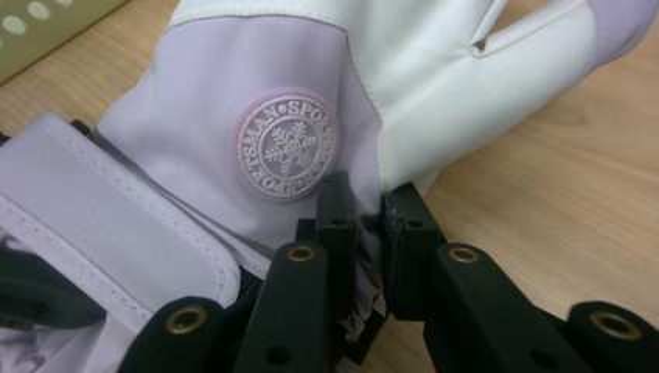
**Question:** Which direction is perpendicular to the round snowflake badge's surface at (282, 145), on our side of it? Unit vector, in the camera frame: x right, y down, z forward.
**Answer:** x=0.24, y=0.30, z=-0.92

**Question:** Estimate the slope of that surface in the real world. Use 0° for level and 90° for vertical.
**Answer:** 49°.

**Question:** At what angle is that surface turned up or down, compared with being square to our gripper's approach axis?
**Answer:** 0°.

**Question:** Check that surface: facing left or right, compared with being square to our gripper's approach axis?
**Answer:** Right.

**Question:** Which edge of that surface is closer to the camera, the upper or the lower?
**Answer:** The upper edge.

